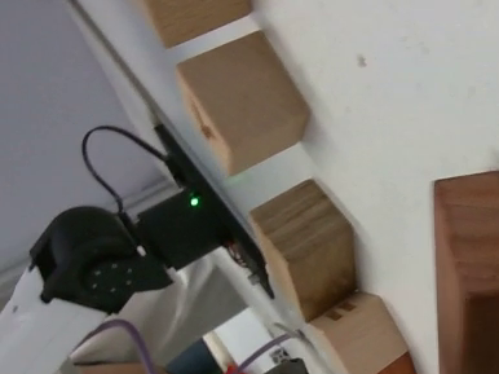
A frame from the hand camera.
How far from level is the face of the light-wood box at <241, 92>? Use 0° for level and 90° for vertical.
77°.

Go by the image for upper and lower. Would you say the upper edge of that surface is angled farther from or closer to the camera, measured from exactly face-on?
Farther.

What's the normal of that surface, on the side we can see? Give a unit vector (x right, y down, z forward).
(-0.15, -0.13, -0.98)

